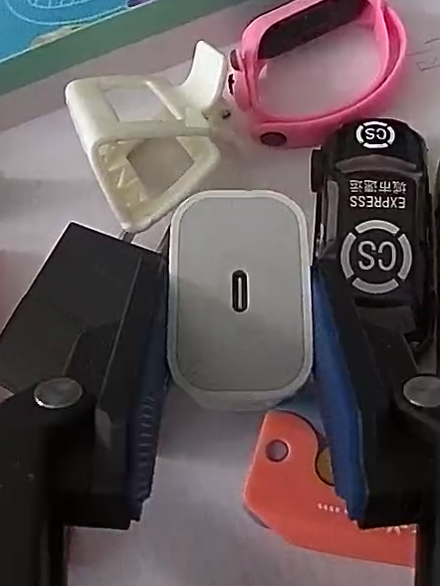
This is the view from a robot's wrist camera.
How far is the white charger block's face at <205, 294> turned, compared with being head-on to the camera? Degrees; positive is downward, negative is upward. -11
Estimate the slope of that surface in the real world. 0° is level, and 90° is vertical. 10°.
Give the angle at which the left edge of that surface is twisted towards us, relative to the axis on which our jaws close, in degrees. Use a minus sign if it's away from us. 0
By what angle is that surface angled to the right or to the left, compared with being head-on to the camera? 2° left.
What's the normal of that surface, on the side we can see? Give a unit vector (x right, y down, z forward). (-0.01, -0.20, -0.98)
